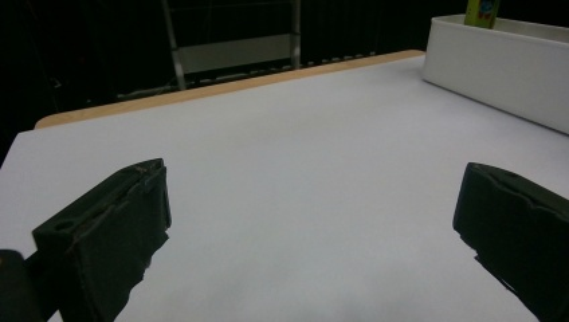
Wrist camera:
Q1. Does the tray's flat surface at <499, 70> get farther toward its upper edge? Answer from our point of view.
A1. No

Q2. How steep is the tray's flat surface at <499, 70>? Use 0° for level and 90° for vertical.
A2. 88°

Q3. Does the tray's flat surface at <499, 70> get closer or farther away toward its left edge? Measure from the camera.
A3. Farther away

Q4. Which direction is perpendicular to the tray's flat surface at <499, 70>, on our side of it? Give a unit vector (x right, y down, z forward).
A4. [-0.89, 0.30, -0.35]

